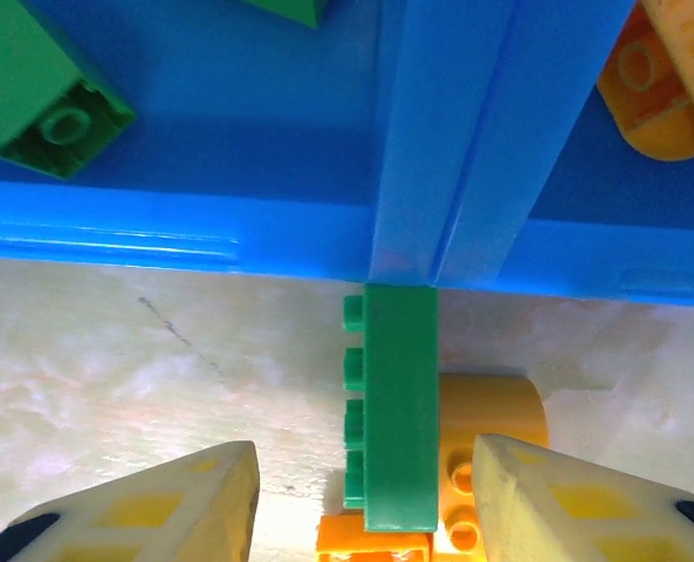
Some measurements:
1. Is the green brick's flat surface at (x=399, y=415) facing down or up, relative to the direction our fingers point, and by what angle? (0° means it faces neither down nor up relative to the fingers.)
Up by 25 degrees
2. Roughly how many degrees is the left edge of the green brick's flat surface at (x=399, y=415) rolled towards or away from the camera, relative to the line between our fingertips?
0 degrees
